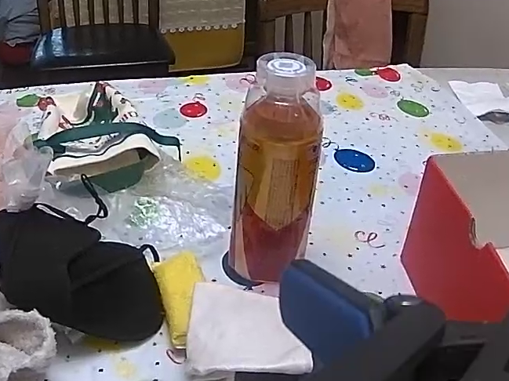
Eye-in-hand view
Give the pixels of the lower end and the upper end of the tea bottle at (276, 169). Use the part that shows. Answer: (259, 285) and (287, 53)
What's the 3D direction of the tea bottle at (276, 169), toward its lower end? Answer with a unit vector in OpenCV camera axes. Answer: (-0.10, 0.90, 0.43)
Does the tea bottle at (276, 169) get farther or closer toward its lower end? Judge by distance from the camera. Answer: Farther
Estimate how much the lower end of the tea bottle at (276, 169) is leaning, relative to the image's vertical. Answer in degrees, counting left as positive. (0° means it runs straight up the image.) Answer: 7
